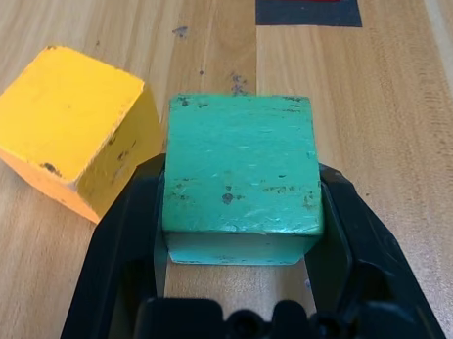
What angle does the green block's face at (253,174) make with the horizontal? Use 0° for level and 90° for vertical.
2°
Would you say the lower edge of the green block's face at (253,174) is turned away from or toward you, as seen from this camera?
Toward
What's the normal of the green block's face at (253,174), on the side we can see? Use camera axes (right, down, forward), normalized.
[0.03, -0.42, -0.91]
